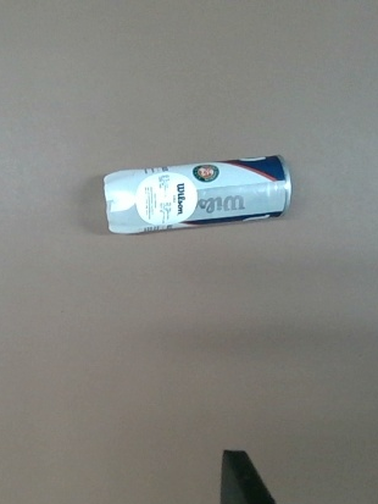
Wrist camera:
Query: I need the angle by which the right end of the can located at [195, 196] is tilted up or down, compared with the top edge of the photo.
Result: Up by 6°.
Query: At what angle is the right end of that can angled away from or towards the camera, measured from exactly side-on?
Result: Away from the camera by 10°.
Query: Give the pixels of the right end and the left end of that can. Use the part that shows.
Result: [290, 186] and [106, 205]
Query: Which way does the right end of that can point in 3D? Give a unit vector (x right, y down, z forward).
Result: [0.99, -0.09, 0.14]
